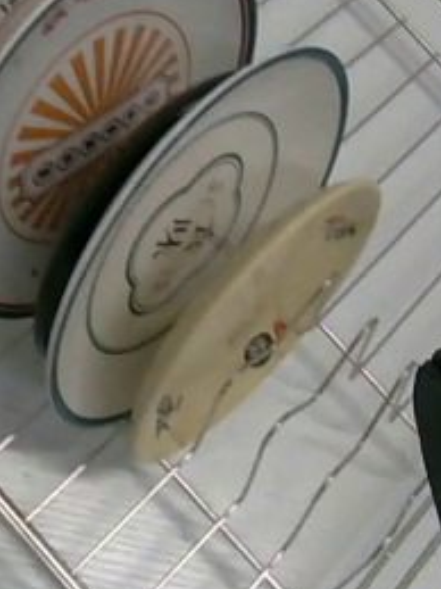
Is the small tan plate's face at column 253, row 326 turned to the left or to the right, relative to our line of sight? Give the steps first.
Normal (right, down, forward): x=0.67, y=0.60, z=-0.44
Result: To the right

